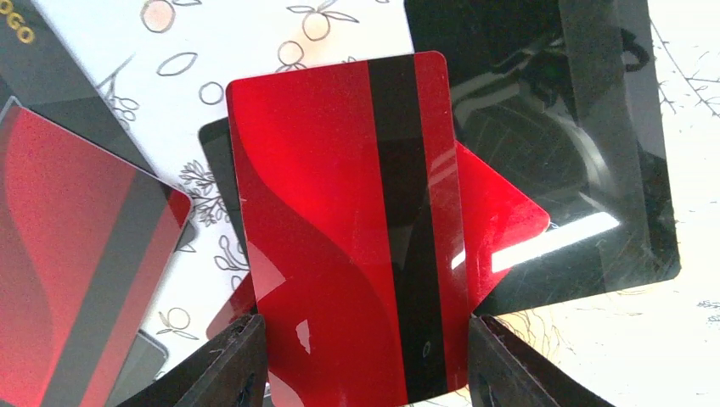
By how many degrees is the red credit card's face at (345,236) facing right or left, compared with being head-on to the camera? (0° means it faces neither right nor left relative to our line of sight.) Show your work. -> Normal (right, down, forward): (-0.04, 0.10, -0.99)
Result: 5° left
